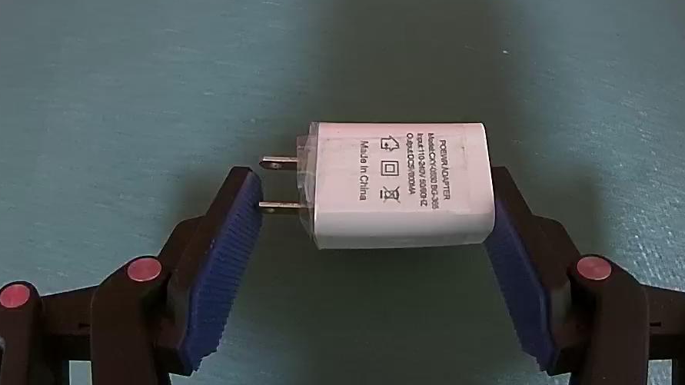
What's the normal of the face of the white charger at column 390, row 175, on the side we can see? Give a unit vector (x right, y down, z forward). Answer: [0.00, -0.32, -0.95]
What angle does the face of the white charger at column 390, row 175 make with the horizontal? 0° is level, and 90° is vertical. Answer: 6 degrees
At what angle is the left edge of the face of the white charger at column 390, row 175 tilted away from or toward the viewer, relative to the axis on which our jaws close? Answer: 2 degrees toward the viewer
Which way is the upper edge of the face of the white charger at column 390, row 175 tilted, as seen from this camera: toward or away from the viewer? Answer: away from the viewer
